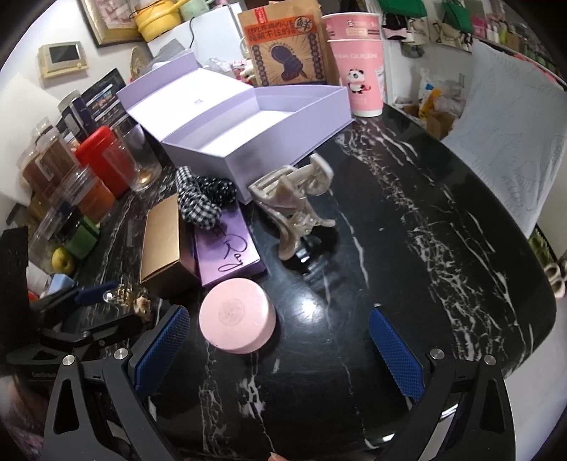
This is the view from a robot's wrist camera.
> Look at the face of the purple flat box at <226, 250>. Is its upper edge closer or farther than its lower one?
farther
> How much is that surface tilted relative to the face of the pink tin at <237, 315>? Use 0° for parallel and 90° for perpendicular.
1 deg
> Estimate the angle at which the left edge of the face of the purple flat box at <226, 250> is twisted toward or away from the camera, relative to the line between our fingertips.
away by 15 deg
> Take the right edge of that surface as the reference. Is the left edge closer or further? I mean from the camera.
further
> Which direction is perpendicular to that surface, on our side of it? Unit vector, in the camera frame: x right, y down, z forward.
(-0.24, -0.62, -0.75)
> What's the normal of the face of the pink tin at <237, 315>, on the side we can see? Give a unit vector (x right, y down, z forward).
(-0.24, -0.61, -0.76)
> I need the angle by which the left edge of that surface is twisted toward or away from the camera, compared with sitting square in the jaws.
away by 15 deg
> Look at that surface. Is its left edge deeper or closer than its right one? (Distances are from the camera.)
deeper
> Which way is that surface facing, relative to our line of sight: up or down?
up
